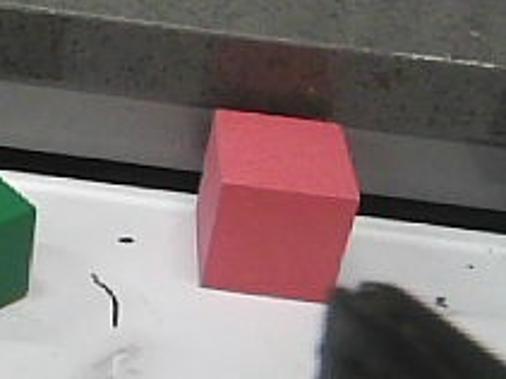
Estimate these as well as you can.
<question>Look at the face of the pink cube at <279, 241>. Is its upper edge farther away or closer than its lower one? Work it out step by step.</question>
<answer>Normal (right, down, forward): x=0.06, y=0.59, z=-0.81
Result: closer</answer>
